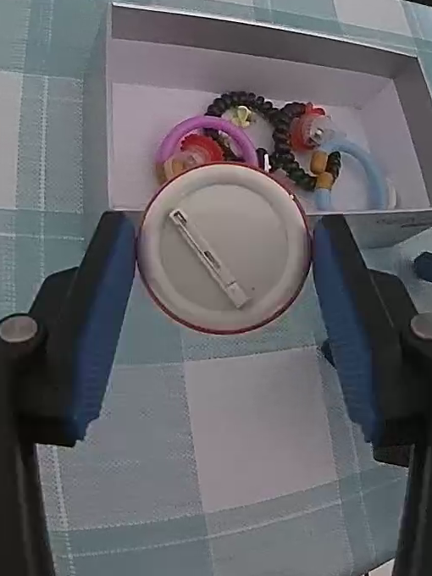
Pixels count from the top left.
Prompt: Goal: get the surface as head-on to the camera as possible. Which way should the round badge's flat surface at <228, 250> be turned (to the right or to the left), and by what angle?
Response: turn it 1° to the left

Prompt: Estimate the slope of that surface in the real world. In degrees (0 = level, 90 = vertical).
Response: 26°

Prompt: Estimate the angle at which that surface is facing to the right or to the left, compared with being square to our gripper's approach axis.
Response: 0°

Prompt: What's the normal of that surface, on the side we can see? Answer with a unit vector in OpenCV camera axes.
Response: [0.00, 0.07, -1.00]

